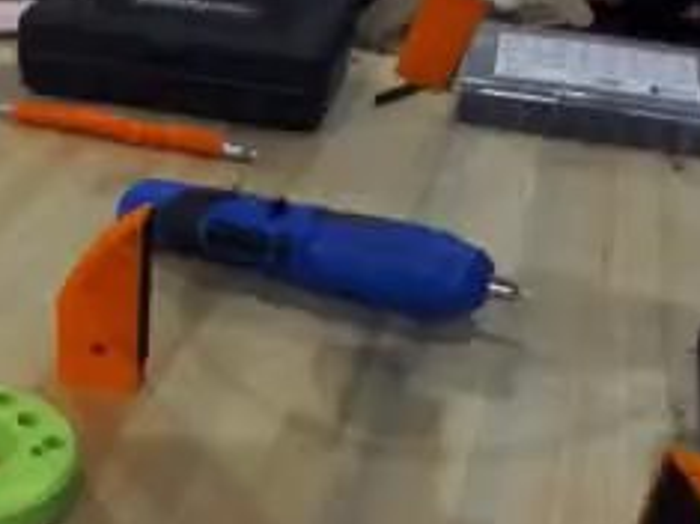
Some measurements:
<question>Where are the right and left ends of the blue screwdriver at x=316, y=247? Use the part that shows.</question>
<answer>x=519, y=295 and x=120, y=201</answer>
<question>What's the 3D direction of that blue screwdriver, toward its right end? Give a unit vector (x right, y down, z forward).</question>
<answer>(0.94, 0.24, -0.22)</answer>
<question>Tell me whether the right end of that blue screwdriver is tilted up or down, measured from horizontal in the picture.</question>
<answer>down</answer>
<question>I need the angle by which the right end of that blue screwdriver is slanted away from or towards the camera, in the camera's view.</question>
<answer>towards by 15 degrees</answer>
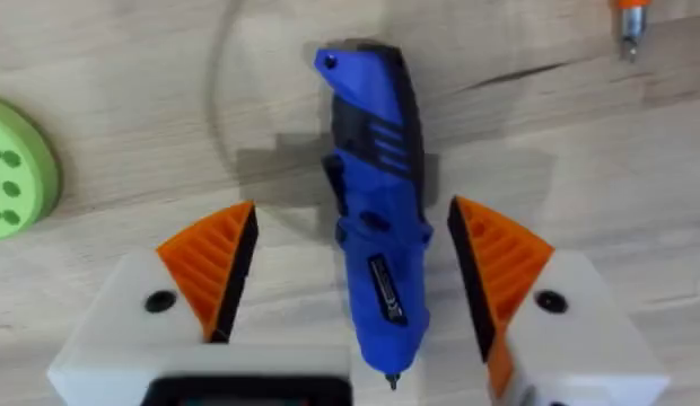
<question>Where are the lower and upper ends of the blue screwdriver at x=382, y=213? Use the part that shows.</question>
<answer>x=393, y=389 and x=371, y=43</answer>
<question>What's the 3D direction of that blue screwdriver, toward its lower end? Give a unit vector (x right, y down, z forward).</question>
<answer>(0.08, 0.94, 0.34)</answer>
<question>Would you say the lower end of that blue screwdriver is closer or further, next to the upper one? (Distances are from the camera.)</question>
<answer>further</answer>
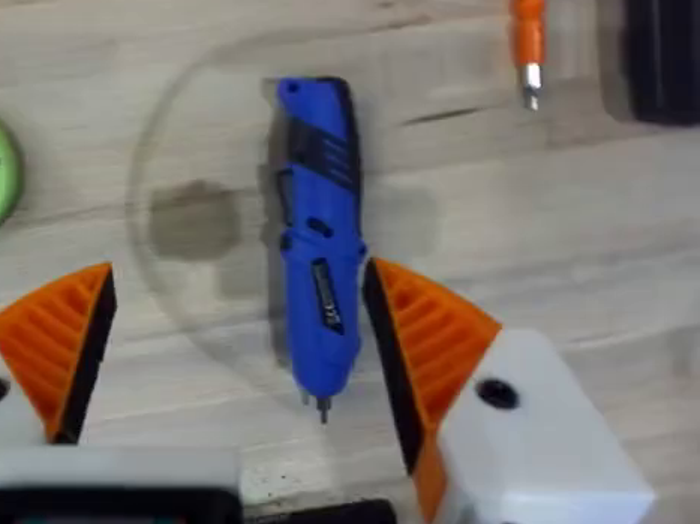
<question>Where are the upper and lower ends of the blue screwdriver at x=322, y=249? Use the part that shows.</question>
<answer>x=318, y=75 and x=325, y=422</answer>
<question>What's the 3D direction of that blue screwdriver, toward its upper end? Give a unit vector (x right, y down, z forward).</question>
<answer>(-0.01, -0.98, -0.19)</answer>
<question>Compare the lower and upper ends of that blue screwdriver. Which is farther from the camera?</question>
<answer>lower</answer>
